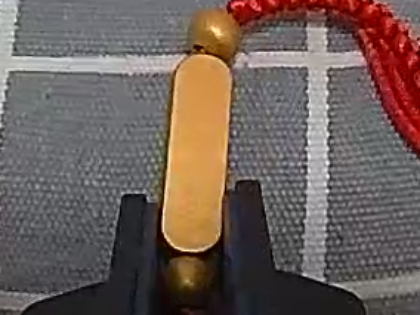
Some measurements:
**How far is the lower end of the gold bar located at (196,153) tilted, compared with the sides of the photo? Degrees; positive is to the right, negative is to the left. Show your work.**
Ends: lower (188,253); upper (204,53)
Result: -4

